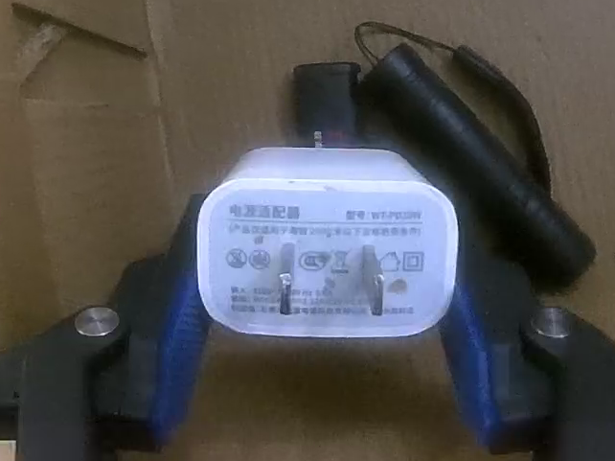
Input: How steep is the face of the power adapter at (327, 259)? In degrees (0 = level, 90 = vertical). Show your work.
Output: Normal (right, down, forward): x=0.03, y=0.08, z=-1.00
Up: x=-0.16, y=-0.03, z=-0.99
Result: 13 deg
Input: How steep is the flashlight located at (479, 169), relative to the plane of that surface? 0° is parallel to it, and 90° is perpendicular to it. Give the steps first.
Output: Ends: lower (579, 278); upper (377, 59)
Axis, upper to lower (right, down, forward): x=0.67, y=0.74, z=0.03
Other normal: x=0.03, y=0.08, z=-1.00
Result: 3 deg
